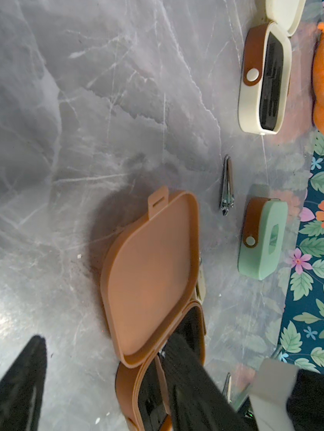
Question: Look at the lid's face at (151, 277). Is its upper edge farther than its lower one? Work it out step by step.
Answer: Normal (right, down, forward): x=0.82, y=0.22, z=-0.53
Result: Nope.

